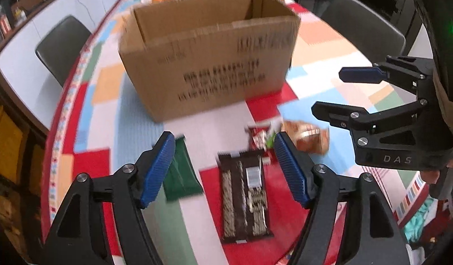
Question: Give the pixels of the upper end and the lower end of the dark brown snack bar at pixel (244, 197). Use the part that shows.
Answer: (240, 151) and (247, 242)

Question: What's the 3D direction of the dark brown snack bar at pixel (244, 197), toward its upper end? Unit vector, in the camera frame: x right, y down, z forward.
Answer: x=-0.06, y=-0.91, z=0.42

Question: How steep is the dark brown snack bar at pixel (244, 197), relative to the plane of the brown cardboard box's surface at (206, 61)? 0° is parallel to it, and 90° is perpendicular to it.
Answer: 76 degrees.

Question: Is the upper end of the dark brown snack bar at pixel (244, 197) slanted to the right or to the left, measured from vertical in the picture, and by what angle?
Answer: Left by 5 degrees.

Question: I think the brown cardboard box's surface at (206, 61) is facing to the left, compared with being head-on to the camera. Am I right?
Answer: No.

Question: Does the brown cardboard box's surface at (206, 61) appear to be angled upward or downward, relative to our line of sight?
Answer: Down.

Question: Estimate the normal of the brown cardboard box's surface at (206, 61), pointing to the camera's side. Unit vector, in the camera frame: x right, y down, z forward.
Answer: x=0.30, y=0.85, z=-0.43

